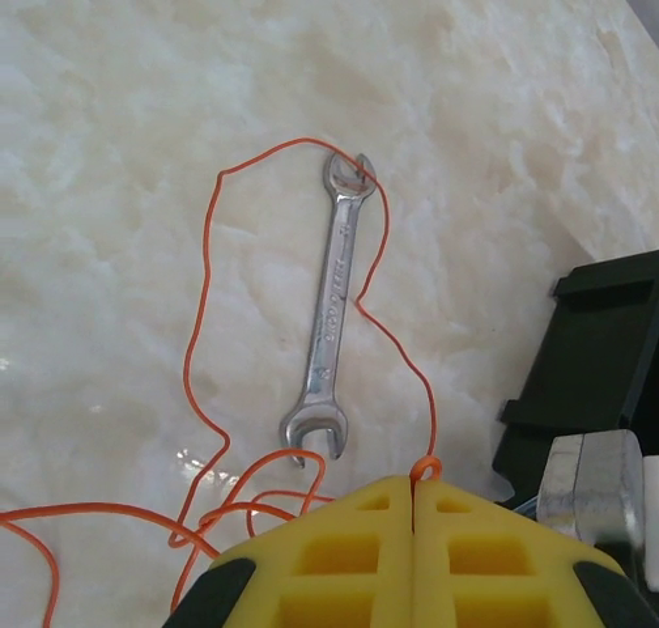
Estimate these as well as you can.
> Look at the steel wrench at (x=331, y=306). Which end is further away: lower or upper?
Upper.
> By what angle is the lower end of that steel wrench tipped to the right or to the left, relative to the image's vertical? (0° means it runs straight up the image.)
8° left.
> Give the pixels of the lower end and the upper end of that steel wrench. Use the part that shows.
(x=310, y=456) and (x=352, y=156)
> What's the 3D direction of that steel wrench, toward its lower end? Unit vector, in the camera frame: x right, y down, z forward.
[-0.14, 0.97, -0.19]
